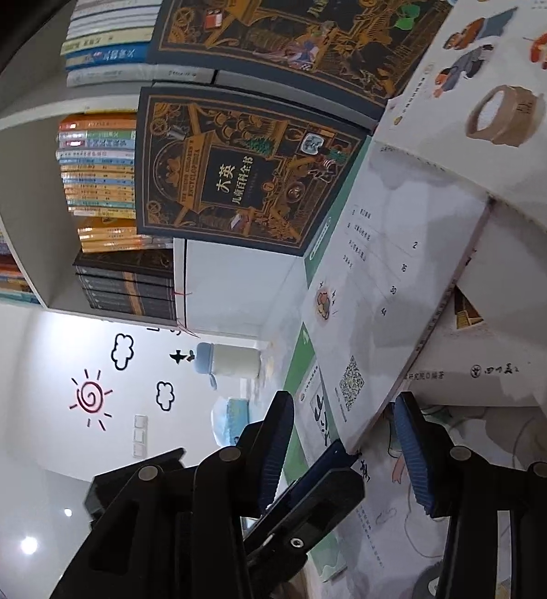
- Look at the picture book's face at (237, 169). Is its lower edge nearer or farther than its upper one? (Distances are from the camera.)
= Farther.
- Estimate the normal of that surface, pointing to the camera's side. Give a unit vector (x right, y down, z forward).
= [0.01, 0.83, -0.56]
